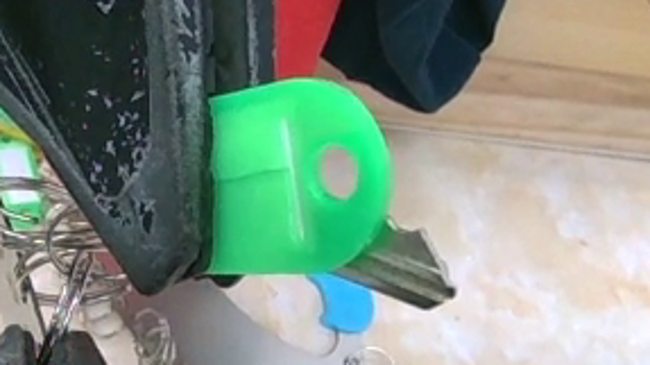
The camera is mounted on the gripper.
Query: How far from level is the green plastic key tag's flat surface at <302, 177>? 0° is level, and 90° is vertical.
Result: 74°.
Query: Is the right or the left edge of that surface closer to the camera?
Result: Right.
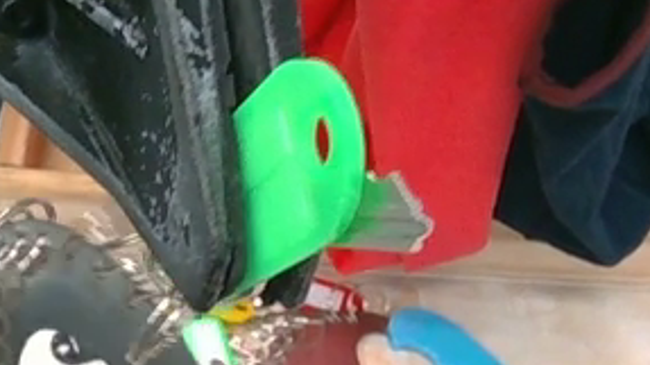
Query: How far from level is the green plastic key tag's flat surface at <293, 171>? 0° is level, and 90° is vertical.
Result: 80°.
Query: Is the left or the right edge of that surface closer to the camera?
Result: Right.
